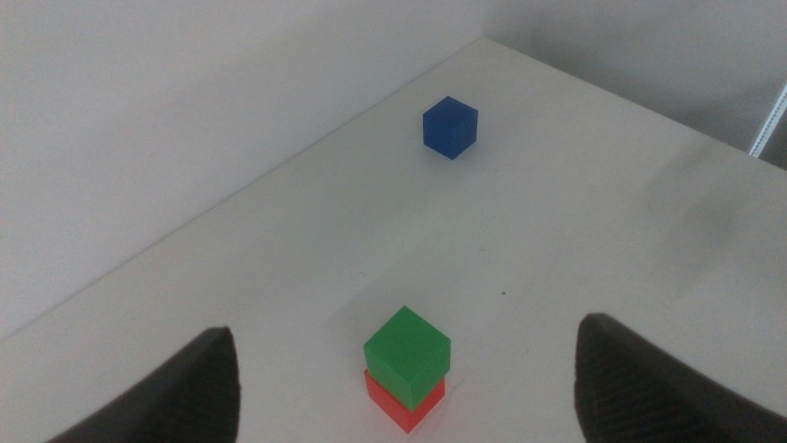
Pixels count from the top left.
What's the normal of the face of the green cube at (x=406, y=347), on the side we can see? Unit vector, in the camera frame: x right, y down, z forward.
(-0.05, -0.56, -0.83)

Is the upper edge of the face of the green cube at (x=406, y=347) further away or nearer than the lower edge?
further away

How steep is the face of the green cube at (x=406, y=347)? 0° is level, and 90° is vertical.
9°

